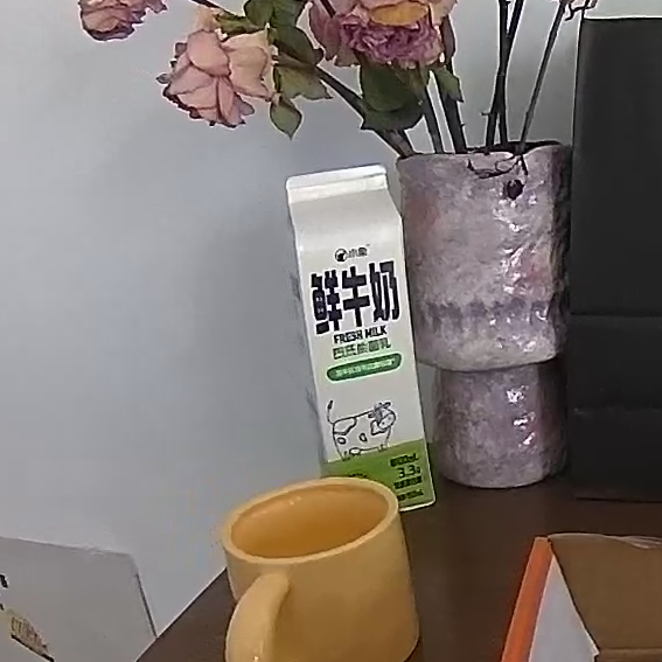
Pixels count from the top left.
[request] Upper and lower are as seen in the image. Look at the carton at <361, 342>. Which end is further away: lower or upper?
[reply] The lower end
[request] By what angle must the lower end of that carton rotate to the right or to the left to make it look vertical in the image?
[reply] Turn it to the left by 6 deg
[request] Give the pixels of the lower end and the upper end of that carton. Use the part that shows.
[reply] <385, 517> and <349, 167>
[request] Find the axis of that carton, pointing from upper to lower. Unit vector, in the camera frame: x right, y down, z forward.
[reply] [0.12, 0.98, 0.17]
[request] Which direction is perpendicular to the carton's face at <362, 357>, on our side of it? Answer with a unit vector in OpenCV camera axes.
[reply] [0.15, 0.17, -0.97]
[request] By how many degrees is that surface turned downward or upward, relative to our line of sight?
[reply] Downward by 12 deg
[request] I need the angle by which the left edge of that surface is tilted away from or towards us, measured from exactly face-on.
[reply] Towards us by 11 deg
